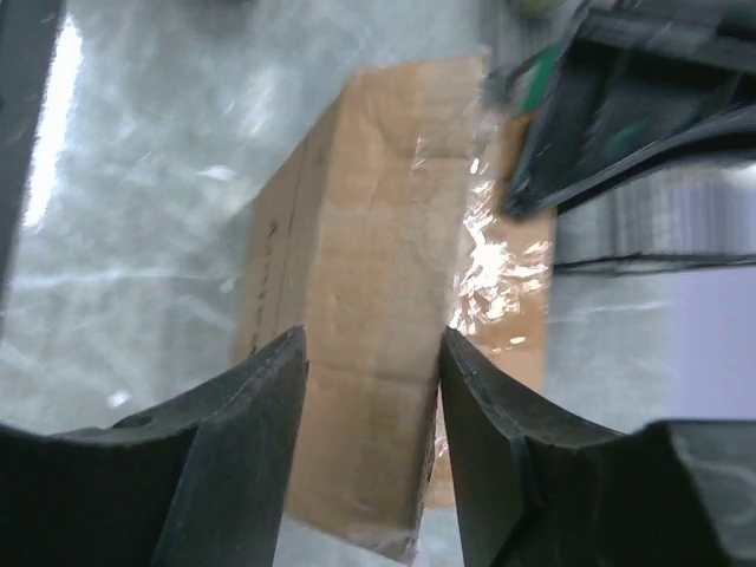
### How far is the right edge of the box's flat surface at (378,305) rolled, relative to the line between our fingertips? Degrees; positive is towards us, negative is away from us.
8

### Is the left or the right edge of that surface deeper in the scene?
the left edge

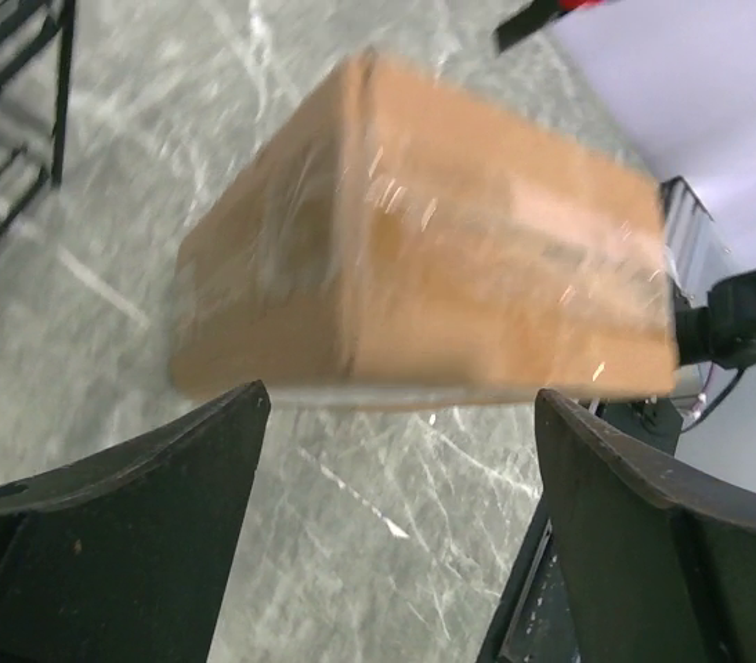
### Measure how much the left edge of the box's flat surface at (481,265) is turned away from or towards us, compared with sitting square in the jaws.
37 deg towards us

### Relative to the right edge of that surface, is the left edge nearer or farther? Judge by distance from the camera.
nearer

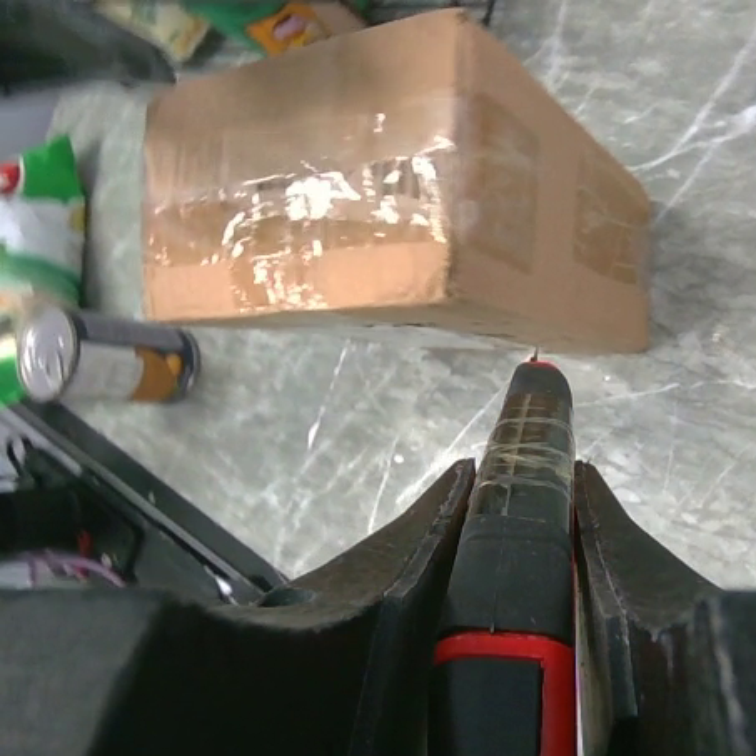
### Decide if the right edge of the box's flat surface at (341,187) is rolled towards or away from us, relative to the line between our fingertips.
towards us

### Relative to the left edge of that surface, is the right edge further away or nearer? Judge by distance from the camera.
nearer

